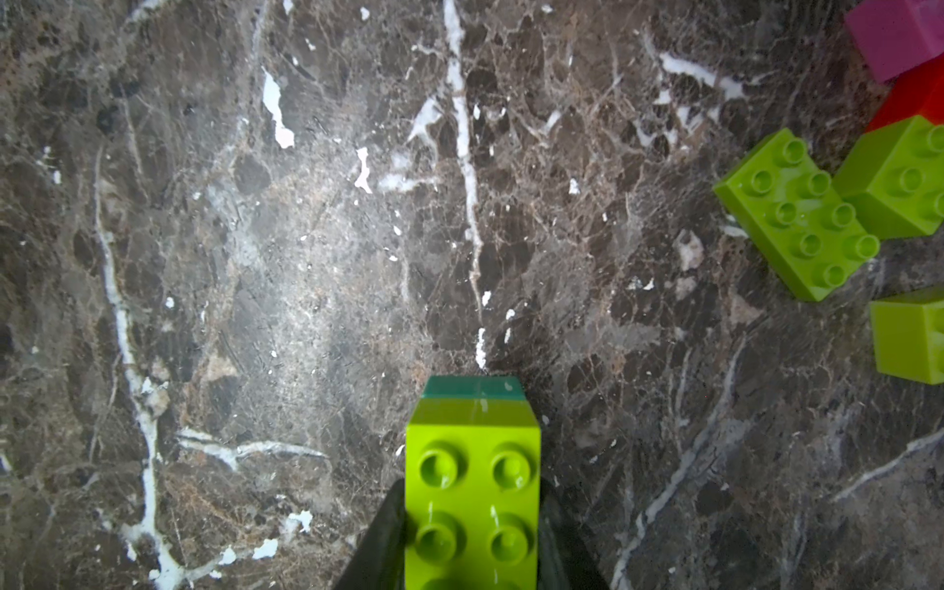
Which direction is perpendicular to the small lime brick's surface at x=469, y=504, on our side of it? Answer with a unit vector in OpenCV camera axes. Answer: [-0.04, -0.09, -0.99]
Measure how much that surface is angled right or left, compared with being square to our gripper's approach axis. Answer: Left by 3°.
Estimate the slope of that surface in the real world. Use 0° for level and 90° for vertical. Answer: 9°.
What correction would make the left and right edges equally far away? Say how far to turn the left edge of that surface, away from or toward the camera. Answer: Turn it toward the camera by 3°.
